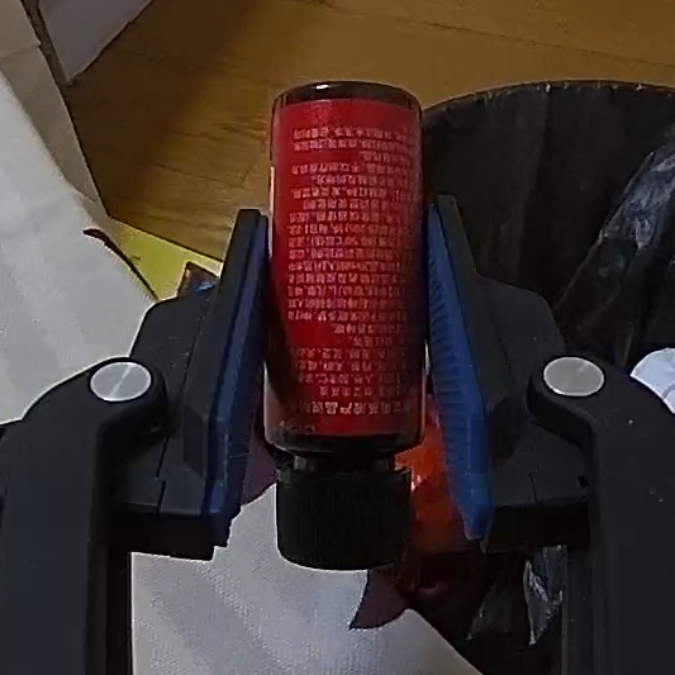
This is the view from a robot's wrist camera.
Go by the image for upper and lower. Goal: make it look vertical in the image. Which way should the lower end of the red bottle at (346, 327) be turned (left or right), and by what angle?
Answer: Turn it right by 2°.
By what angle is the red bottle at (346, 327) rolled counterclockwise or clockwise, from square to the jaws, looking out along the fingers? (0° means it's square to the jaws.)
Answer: Clockwise by 2°.
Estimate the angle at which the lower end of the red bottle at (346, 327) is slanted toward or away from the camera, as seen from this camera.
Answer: Toward by 3°.
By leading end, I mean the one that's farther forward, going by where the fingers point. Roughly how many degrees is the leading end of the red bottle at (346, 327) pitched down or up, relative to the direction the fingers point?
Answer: Up by 51°.
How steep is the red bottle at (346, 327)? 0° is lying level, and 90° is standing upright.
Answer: 24°.
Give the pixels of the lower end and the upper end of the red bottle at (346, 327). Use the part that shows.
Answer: (337, 569) and (354, 82)
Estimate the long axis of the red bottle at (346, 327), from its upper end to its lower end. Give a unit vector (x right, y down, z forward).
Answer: (-0.04, 1.00, -0.03)
